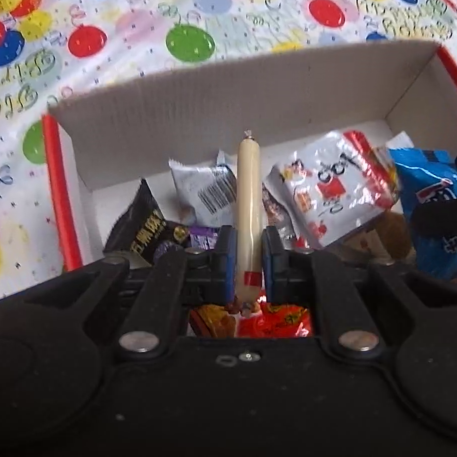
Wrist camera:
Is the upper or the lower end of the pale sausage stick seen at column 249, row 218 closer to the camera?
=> lower
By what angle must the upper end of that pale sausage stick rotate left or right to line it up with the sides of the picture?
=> 0°
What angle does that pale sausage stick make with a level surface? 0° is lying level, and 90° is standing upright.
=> 11°
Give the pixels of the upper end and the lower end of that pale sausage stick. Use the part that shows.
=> column 248, row 130 and column 249, row 305
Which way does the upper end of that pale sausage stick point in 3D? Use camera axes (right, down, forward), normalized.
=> x=0.03, y=-0.89, z=0.45
